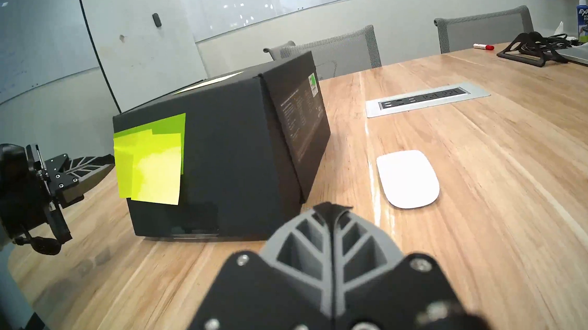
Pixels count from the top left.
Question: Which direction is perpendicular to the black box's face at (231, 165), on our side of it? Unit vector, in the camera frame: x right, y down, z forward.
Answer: x=-0.35, y=0.14, z=-0.92

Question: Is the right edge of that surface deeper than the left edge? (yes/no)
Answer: No.

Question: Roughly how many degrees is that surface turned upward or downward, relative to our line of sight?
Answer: 9 deg down.

